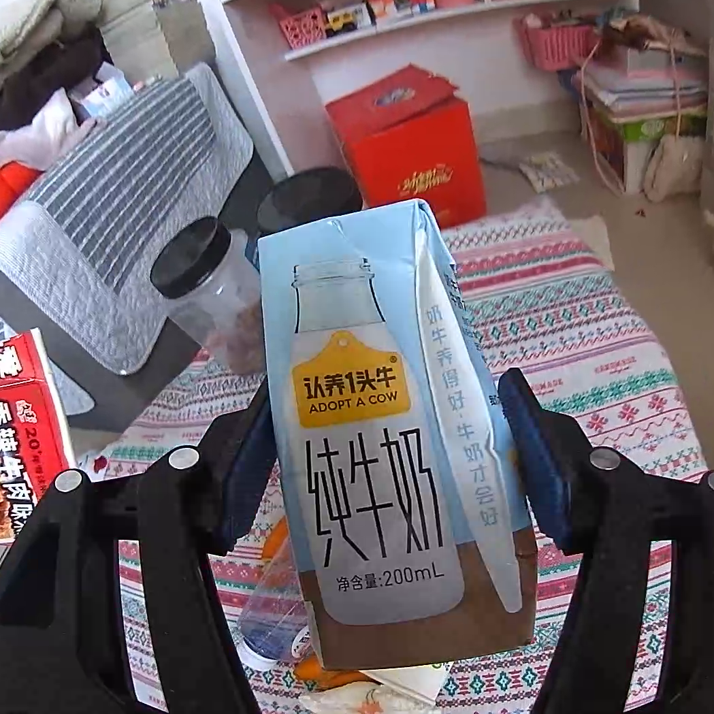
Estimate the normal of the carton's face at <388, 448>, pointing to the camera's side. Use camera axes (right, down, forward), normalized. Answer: [-0.12, -0.29, -0.95]
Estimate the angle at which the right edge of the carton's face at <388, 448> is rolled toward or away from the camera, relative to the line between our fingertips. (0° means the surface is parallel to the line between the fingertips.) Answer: 2° toward the camera
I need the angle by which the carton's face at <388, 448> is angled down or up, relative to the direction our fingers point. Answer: 43° up
